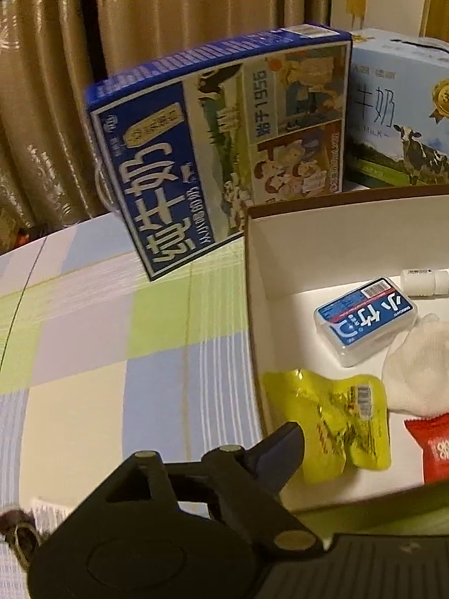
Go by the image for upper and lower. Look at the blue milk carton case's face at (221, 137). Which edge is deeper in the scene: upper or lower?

Lower.

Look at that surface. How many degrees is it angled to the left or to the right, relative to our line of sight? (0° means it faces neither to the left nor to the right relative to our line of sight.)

21 degrees right.

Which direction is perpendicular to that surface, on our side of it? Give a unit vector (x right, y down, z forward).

(0.40, 0.62, -0.68)

